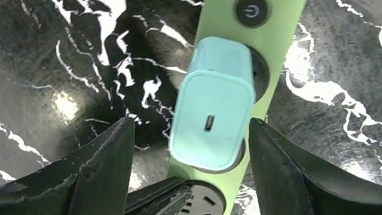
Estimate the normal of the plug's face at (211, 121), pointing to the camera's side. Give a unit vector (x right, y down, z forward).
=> x=-0.08, y=0.45, z=-0.89
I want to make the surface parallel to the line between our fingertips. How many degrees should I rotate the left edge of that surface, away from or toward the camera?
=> Turn it toward the camera by 4 degrees
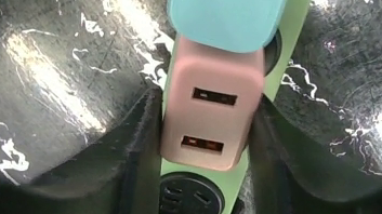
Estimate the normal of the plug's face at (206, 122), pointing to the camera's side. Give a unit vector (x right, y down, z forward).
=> x=-0.10, y=0.62, z=-0.78
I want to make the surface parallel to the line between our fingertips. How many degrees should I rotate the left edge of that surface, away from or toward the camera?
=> Turn it toward the camera by 4 degrees
